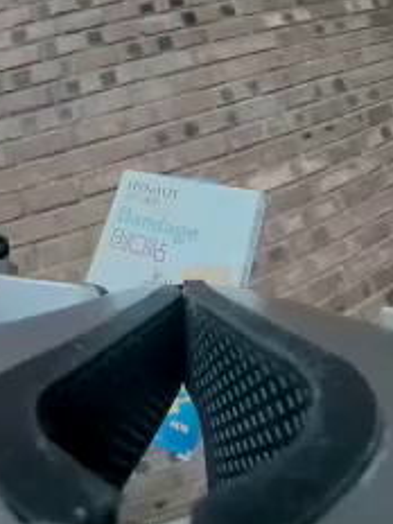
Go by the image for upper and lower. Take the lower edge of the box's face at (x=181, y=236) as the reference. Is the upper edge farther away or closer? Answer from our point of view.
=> Farther away.
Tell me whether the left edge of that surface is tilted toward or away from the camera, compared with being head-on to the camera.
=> Away from the camera.
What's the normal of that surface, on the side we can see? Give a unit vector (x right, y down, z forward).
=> x=-0.34, y=-0.09, z=-0.94
